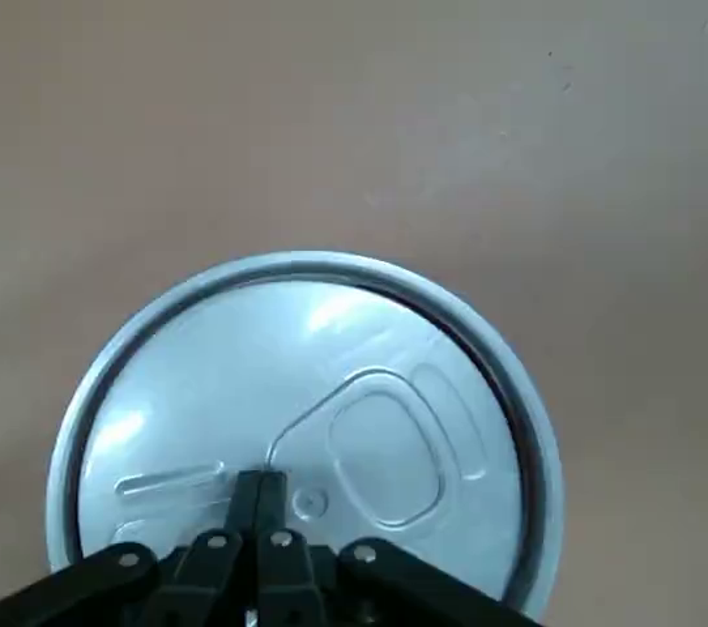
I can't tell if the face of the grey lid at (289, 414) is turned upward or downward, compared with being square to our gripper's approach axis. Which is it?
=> Up.
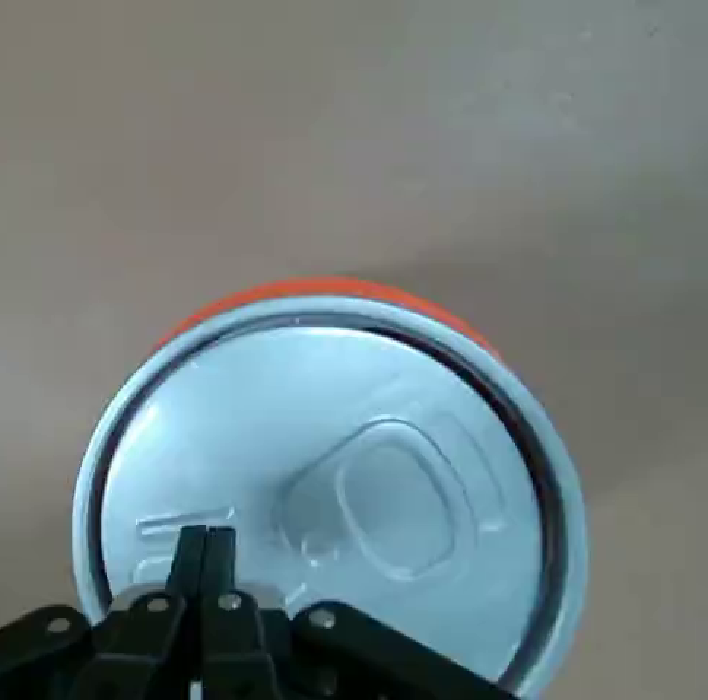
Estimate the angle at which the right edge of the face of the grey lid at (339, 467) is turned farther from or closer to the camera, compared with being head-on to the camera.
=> Farther by 6 degrees.
